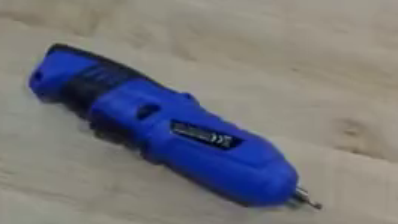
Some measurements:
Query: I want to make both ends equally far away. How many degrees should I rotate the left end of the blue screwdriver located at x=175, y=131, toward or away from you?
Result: Turn it 6 degrees toward me.
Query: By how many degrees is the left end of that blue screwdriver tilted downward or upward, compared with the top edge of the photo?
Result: 29 degrees upward.
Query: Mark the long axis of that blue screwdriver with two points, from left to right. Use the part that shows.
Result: x=40, y=56 and x=319, y=210
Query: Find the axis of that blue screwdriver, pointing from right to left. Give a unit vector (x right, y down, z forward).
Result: [-0.87, -0.49, 0.08]
